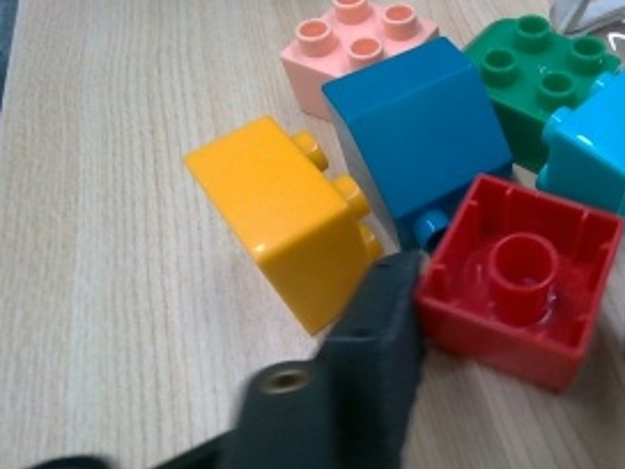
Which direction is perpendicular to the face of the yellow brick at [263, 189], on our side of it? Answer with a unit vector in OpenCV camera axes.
[-0.28, -0.55, -0.79]

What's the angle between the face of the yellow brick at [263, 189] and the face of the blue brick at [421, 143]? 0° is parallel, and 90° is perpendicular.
44 deg

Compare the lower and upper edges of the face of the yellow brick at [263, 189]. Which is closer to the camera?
Lower

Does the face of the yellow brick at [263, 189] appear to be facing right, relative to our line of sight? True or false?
False

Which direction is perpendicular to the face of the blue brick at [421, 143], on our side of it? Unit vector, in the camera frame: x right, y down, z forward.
[0.03, 0.11, -0.99]

